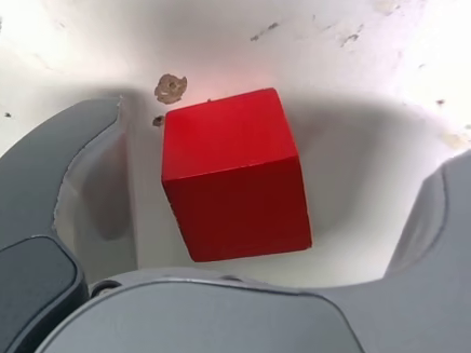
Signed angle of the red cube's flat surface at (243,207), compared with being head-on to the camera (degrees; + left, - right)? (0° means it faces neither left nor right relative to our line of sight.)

-10

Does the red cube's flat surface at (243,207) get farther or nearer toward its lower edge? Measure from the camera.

Farther.

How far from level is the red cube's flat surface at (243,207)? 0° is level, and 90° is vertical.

4°.

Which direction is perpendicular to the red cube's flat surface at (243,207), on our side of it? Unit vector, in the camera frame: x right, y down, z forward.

(0.13, 0.59, -0.79)

